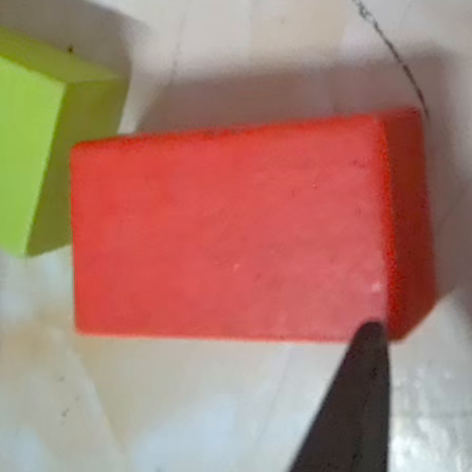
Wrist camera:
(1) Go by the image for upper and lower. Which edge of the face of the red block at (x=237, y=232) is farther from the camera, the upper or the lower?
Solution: Lower.
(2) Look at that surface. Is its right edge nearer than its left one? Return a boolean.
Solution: True
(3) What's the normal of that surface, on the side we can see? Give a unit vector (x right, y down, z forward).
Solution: [-0.58, 0.24, -0.78]
